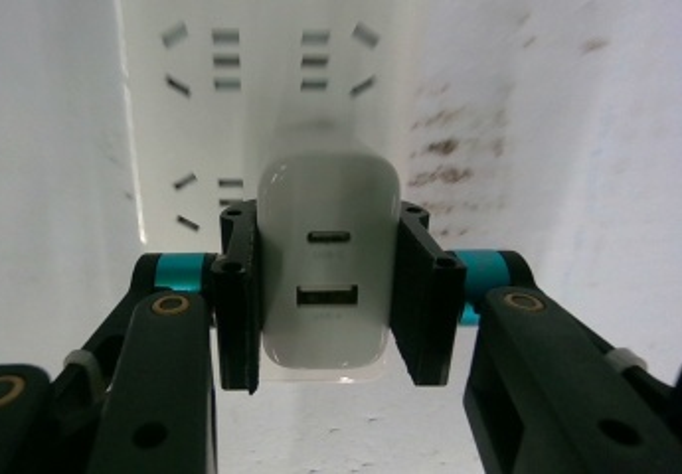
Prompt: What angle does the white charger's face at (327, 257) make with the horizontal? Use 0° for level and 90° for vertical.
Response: 5°

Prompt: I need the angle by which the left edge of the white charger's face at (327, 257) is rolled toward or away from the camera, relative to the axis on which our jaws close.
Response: 1° away

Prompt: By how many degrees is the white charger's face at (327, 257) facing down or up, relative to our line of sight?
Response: 19° down

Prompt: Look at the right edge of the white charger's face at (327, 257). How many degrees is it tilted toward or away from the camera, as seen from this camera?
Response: 5° away

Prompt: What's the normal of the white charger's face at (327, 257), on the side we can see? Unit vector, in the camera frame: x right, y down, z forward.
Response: x=0.12, y=0.27, z=-0.96

